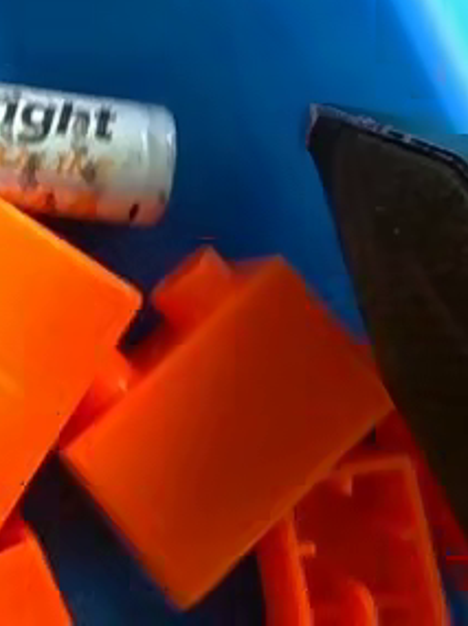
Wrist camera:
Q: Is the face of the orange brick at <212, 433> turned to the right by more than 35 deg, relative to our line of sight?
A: No.
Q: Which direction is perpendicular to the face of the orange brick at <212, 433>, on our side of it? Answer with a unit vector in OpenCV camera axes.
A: [0.31, -0.02, -0.95]
